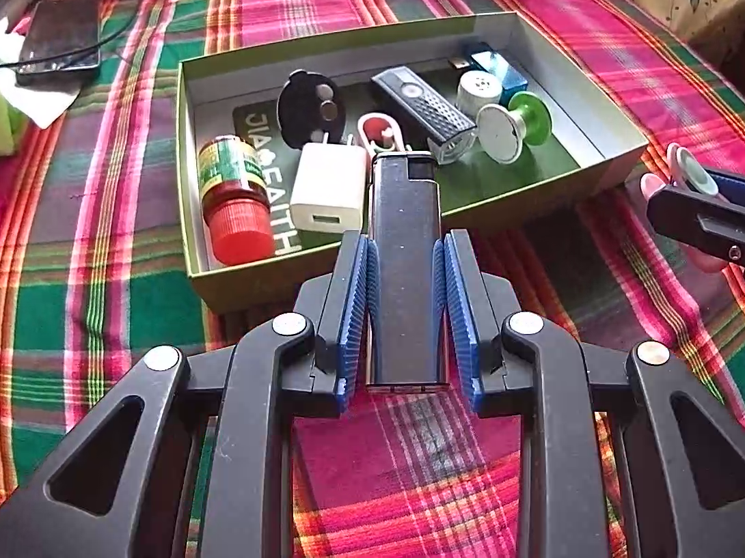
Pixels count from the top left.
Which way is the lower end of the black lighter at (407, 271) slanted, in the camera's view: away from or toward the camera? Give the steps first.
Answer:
Ends: lower (409, 390); upper (405, 152)
Axis, upper to lower (right, down, forward): x=-0.03, y=0.94, z=-0.34
Result: Toward the camera.
